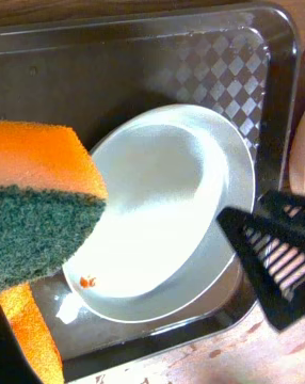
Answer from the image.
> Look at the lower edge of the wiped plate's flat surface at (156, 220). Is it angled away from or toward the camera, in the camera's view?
Away
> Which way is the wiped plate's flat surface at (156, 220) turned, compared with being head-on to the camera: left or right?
Right
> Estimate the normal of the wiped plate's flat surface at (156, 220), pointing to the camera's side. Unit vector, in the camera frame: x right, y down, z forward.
x=0.64, y=0.27, z=-0.72
